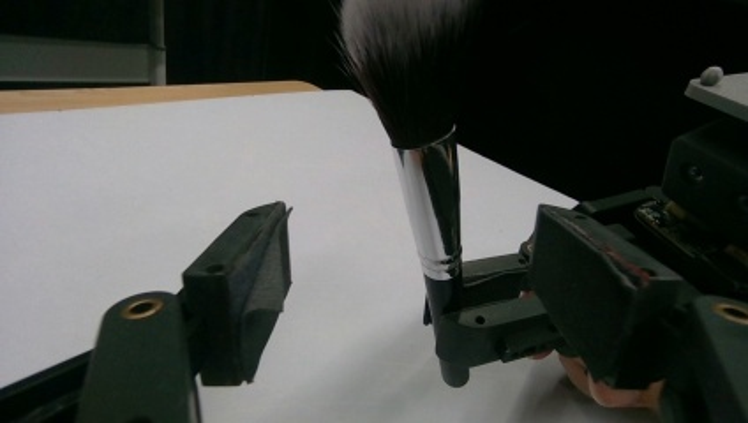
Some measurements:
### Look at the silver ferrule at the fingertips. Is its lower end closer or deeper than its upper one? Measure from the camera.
deeper

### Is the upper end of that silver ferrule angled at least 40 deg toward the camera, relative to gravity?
no

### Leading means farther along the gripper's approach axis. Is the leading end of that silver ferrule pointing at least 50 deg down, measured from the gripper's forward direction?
yes

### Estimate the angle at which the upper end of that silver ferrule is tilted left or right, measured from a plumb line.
24 deg left

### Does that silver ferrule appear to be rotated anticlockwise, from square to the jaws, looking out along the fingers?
yes

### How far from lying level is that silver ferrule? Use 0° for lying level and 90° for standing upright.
62 deg

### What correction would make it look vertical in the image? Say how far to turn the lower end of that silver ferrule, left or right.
turn it 8 deg left

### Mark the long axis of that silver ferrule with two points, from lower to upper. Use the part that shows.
<444, 279> and <423, 135>

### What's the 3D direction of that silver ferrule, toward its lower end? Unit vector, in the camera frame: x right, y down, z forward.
[0.20, 0.77, 0.60]

